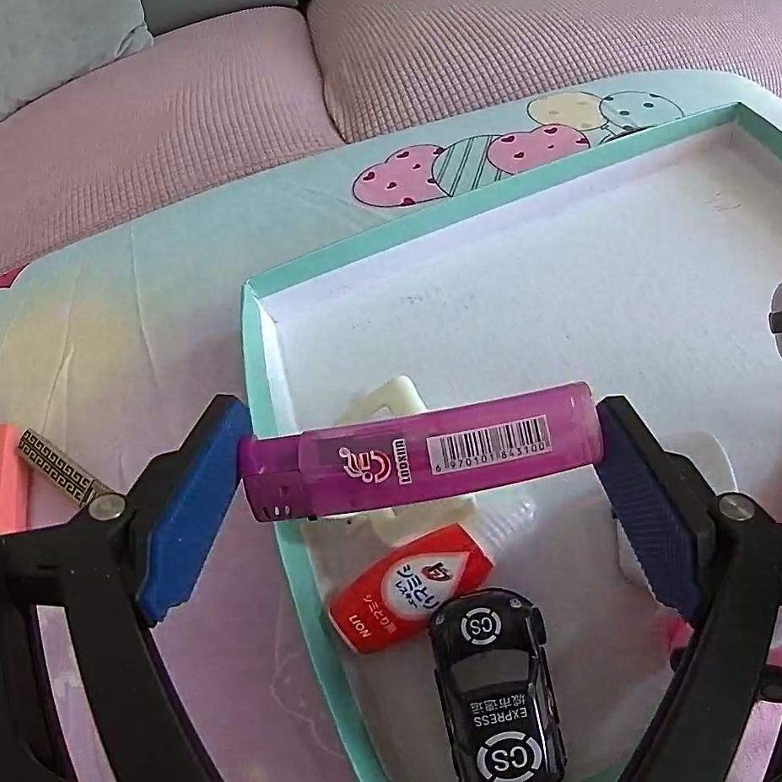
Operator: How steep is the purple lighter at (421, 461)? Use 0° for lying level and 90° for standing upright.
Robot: 4 deg.
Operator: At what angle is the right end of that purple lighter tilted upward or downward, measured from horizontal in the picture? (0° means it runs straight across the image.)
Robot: Up by 11 deg.
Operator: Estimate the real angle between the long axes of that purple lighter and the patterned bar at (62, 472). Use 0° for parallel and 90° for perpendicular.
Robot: 29 deg.
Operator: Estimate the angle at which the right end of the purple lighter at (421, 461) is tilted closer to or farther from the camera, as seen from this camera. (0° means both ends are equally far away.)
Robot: Closer by 2 deg.
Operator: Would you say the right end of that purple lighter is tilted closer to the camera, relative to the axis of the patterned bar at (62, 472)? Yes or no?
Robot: No.
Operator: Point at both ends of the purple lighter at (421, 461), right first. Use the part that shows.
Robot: (599, 418) and (240, 487)
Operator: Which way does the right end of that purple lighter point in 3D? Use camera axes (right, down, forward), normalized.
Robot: x=0.98, y=-0.19, z=-0.07
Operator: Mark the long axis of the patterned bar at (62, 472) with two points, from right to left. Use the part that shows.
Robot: (108, 506) and (19, 435)
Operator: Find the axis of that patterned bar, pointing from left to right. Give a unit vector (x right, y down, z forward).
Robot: x=0.91, y=0.23, z=-0.35
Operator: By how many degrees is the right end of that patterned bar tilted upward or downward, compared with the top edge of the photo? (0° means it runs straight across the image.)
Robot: Down by 39 deg.
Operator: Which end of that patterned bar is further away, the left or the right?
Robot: Left.
